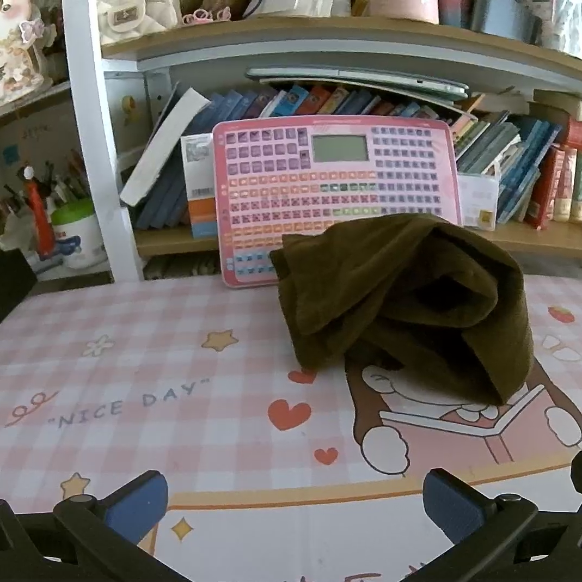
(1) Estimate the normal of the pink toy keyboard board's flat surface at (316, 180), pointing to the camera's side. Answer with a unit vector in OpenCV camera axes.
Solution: (0.06, 0.01, -1.00)
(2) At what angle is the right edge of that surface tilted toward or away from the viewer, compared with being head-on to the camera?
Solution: 7 degrees away from the viewer.
